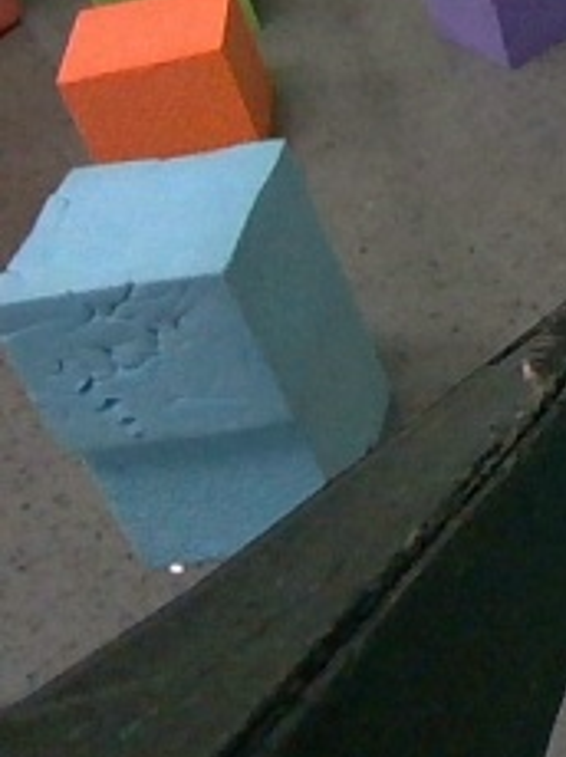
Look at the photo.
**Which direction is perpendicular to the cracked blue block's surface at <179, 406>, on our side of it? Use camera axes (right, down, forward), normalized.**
[-0.19, 0.74, -0.65]

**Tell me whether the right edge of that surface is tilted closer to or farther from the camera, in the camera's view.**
Closer.

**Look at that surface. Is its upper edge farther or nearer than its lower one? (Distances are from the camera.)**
Nearer.

